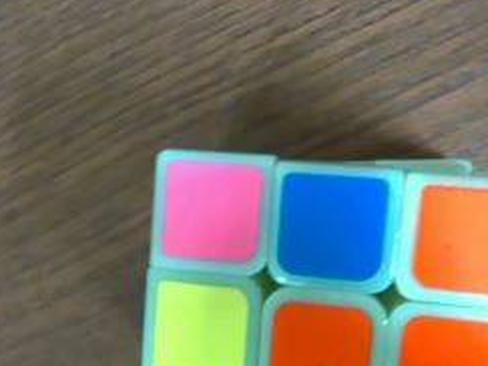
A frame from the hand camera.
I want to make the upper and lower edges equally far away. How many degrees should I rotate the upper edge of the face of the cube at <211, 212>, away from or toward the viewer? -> Turn it 3 deg away from the viewer
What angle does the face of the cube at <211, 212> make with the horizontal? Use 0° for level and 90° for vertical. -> 3 deg
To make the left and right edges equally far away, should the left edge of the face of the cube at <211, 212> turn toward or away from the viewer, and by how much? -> Turn it 12 deg toward the viewer
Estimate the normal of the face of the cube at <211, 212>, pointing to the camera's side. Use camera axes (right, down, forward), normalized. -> x=-0.16, y=0.01, z=-0.99
